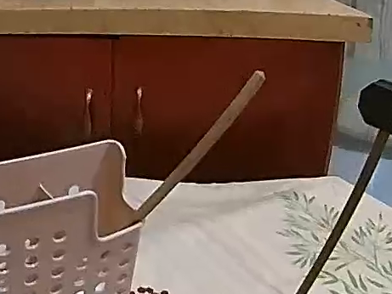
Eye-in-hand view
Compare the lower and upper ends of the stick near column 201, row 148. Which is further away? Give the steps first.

Ends: upper column 263, row 73; lower column 134, row 220
Axis, lower to upper (right, down, forward): x=0.65, y=-0.70, z=-0.28
Result: lower

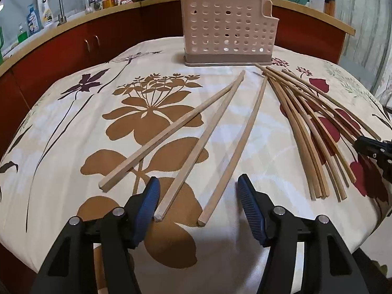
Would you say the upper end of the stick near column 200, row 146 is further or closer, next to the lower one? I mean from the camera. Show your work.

Ends: upper column 244, row 71; lower column 154, row 220
Axis, lower to upper (right, down, forward): x=0.44, y=-0.70, z=0.56
Result: further

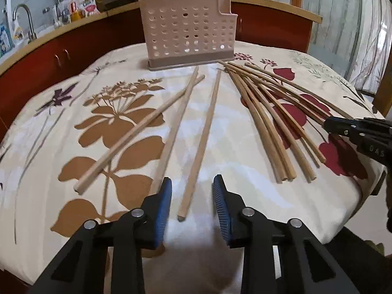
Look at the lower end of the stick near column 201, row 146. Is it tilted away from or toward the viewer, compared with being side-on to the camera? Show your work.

Ends: lower column 180, row 221; upper column 220, row 70
Axis, upper to lower (right, down, forward): x=-0.22, y=0.75, z=-0.62
Result: toward

